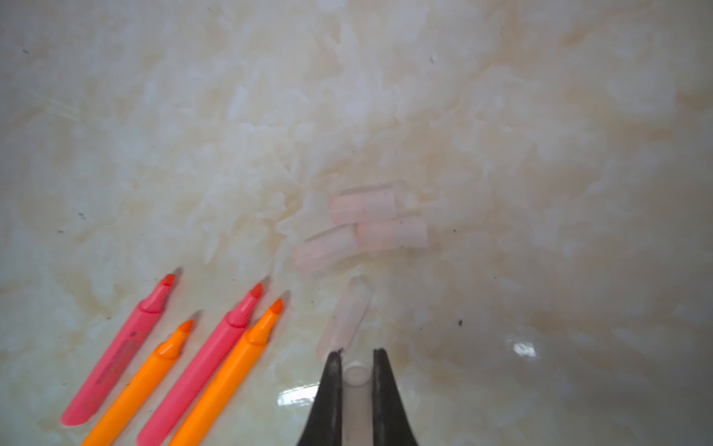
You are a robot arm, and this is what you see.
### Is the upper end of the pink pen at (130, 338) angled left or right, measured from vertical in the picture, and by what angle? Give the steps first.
Ends: upper (173, 273); lower (71, 426)
Result: right by 34 degrees

